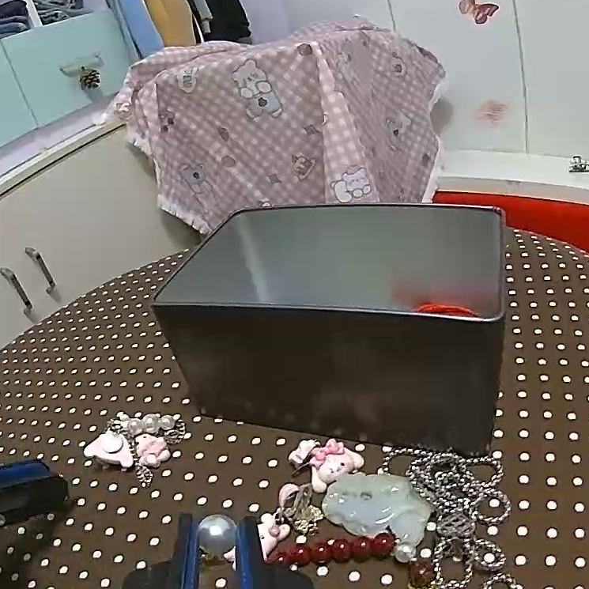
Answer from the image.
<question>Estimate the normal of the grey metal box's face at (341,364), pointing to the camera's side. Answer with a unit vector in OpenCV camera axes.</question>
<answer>(-0.34, 0.54, -0.77)</answer>
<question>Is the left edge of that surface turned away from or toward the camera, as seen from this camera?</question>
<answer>away</answer>
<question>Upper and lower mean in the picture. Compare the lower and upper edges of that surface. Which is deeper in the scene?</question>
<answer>the lower edge</answer>
